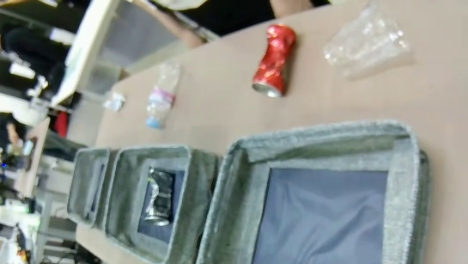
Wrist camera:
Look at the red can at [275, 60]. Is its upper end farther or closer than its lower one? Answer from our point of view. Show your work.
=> Ends: upper [285, 25]; lower [265, 95]
Axis, lower to upper (right, down, forward): (0.30, -0.94, 0.17)
Result: farther
